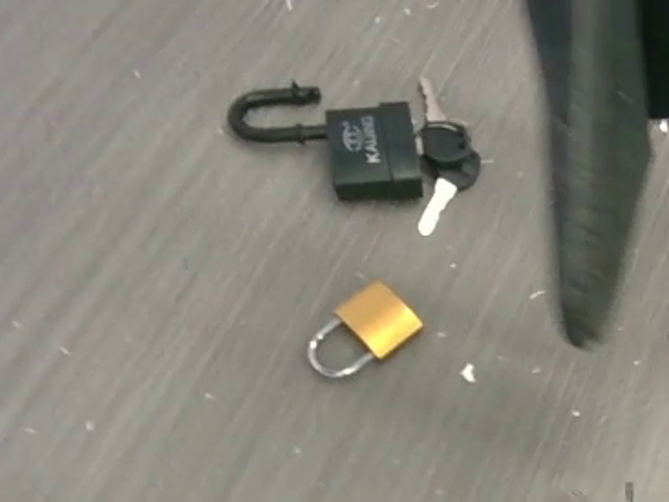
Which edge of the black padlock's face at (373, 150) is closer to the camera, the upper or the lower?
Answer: The lower edge
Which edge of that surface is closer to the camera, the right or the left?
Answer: The right edge
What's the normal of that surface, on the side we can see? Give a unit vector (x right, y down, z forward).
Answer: (-0.18, -0.48, -0.86)
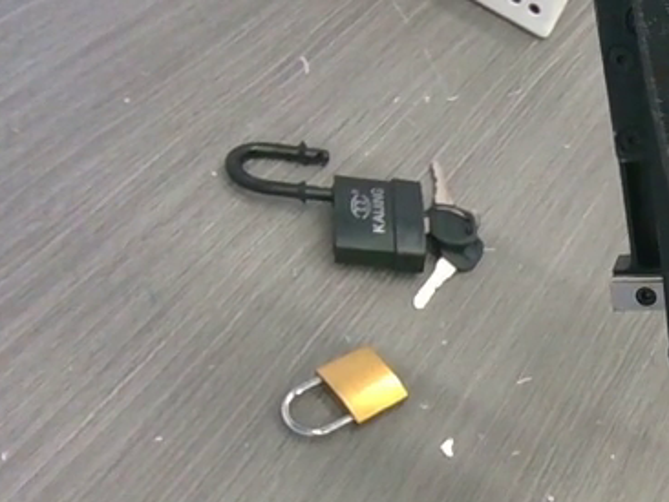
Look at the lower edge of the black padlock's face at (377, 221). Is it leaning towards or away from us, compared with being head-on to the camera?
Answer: Towards us
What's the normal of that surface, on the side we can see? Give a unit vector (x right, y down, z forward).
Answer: (-0.03, -0.54, -0.84)
